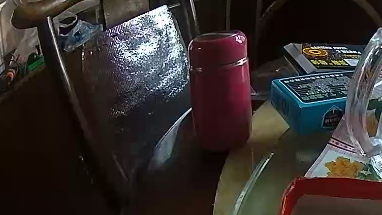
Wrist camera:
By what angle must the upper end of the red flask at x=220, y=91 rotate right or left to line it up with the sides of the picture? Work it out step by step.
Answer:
Ends: upper x=220, y=32; lower x=224, y=152
Result: turn it right by 2 degrees
